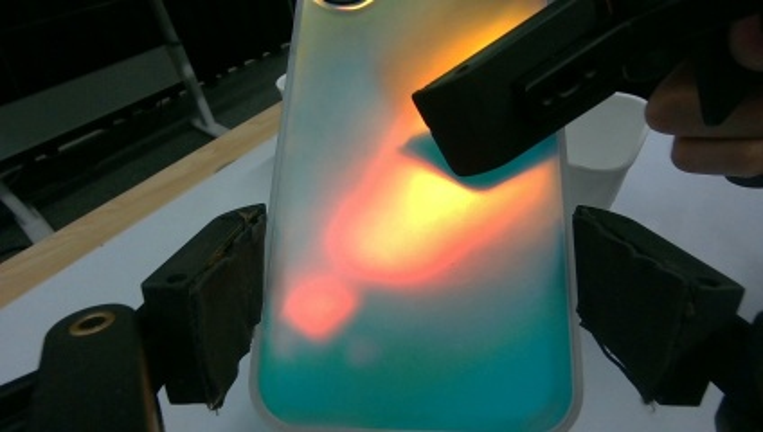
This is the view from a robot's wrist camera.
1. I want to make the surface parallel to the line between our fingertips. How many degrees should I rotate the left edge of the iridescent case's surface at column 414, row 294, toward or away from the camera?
0 degrees
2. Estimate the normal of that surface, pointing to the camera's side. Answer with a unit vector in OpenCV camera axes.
x=-0.01, y=-0.15, z=-0.99
